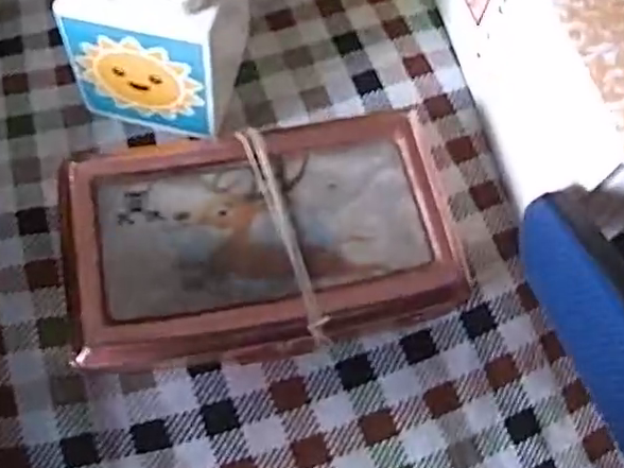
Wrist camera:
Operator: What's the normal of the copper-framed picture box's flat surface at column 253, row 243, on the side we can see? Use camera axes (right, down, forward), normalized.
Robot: (0.12, -0.33, -0.94)
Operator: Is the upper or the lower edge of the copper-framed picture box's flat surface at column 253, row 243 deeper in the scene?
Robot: Upper.
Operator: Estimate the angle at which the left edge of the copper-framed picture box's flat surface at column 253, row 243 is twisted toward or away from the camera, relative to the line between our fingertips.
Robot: 1 degree toward.
